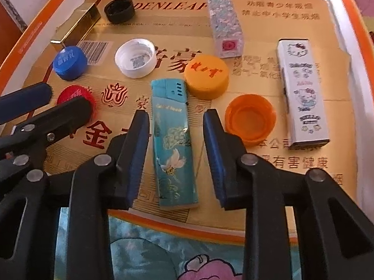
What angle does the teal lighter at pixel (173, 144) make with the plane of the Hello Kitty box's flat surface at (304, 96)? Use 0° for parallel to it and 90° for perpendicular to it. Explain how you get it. Ends: upper (167, 78); lower (179, 209)
Axis, lower to upper (right, down, forward): [-0.11, -0.95, 0.28]
Other normal: [-0.15, -0.29, -0.95]
Result: 1°
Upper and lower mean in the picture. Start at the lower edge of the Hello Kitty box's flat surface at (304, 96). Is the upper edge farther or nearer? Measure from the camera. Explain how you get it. Normal (right, down, forward): [-0.15, -0.29, -0.95]
Result: Farther
